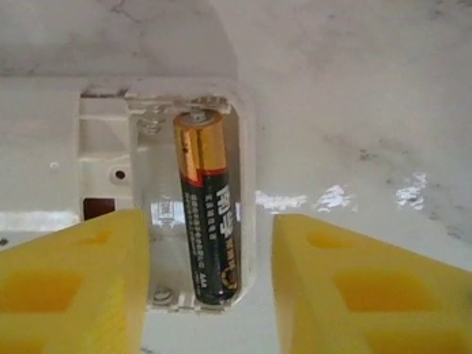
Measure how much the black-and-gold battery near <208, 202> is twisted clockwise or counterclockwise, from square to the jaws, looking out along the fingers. 5° CCW
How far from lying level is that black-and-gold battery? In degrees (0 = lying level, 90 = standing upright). 5°
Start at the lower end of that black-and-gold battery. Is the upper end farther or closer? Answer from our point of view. closer
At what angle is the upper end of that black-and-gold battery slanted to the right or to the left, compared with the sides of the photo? 6° left
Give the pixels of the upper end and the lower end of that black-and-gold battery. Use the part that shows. <199, 109> and <218, 304>
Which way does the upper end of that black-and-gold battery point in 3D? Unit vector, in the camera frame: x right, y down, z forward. [-0.07, -0.87, -0.49]
